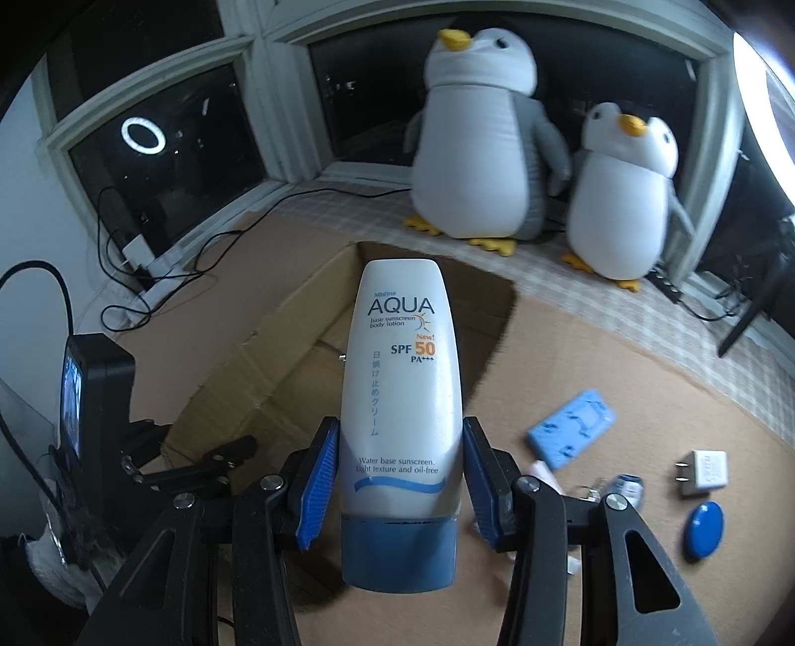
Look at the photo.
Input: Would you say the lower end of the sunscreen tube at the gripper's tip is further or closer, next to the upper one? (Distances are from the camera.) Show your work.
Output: Ends: lower (402, 592); upper (401, 259)
Axis, upper to lower (right, down, forward): (0.00, 0.88, -0.47)
Result: Closer
